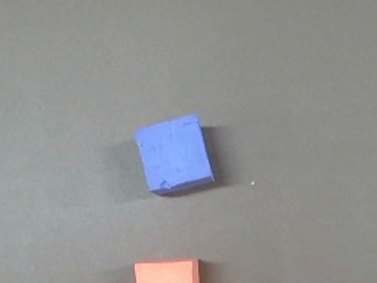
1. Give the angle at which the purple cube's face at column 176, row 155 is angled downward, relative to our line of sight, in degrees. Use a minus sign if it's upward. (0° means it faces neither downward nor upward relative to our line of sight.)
-7
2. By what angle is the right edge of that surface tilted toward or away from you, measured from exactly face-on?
Toward by 7°
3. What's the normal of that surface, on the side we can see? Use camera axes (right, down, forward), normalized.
(-0.09, -0.14, -0.99)
